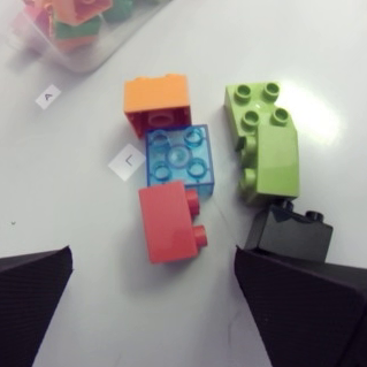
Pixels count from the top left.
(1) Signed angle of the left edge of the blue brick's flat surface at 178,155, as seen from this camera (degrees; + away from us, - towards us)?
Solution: 4
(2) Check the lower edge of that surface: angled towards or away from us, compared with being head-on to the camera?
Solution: Towards
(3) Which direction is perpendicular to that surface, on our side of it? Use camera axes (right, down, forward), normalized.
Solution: x=-0.04, y=-0.30, z=-0.95
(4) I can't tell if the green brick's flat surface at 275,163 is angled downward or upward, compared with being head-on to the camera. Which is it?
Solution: Up
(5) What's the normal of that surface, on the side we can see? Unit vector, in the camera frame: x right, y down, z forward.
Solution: x=-0.04, y=-0.26, z=-0.96
